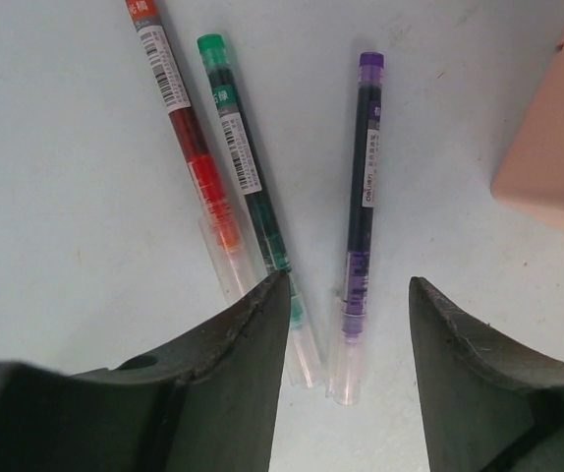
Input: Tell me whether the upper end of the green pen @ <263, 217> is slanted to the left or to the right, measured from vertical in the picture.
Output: left
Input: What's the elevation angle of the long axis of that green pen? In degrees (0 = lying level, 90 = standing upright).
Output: 2°
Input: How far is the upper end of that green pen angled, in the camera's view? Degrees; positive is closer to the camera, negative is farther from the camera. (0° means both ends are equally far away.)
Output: 7
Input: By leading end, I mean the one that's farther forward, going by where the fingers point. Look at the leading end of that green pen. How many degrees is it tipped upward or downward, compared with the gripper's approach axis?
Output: 52° up
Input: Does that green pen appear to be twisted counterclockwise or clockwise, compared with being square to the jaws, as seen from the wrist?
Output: CCW
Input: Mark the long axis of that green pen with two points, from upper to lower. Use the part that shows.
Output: <205, 35> and <318, 384>
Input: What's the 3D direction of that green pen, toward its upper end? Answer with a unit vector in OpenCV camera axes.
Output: [-0.30, -0.94, -0.15]
